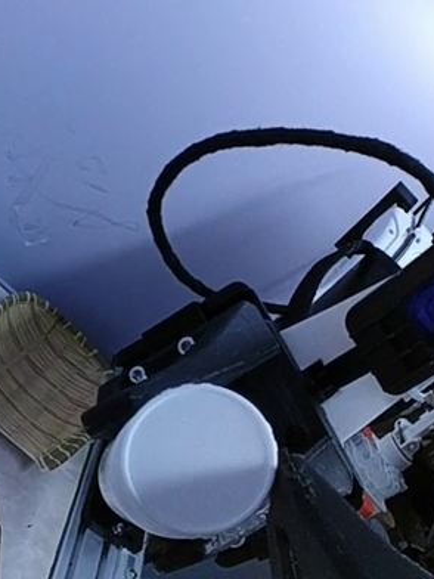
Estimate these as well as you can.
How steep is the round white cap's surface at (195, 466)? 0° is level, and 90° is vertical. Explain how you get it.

Normal (right, down, forward): x=0.11, y=-0.43, z=-0.90
Up: x=0.72, y=-0.64, z=-0.27
Result: 54 deg

